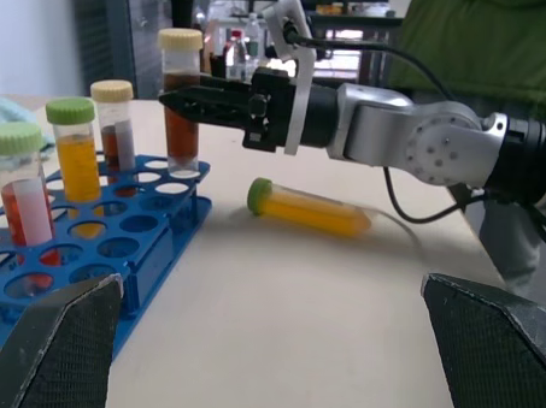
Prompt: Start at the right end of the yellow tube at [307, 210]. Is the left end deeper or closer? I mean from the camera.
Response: deeper

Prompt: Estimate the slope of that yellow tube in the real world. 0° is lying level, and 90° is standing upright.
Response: 3°

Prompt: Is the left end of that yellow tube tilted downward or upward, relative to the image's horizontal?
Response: up

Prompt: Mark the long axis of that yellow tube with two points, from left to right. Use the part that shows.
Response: [247, 194] and [369, 227]

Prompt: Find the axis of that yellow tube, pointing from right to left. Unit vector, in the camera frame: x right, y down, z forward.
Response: (-0.92, -0.25, 0.31)

